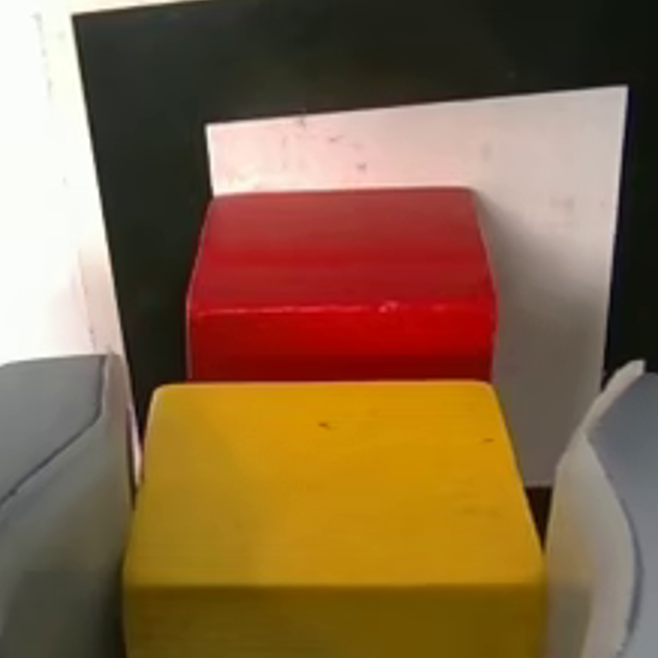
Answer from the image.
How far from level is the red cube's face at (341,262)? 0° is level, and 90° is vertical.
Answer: 89 degrees
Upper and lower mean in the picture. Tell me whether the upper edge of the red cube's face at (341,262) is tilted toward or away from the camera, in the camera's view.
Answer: away from the camera
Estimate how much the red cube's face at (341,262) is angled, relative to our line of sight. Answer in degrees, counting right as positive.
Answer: 0
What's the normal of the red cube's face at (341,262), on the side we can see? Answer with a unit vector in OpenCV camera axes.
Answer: [0.00, -0.88, -0.48]
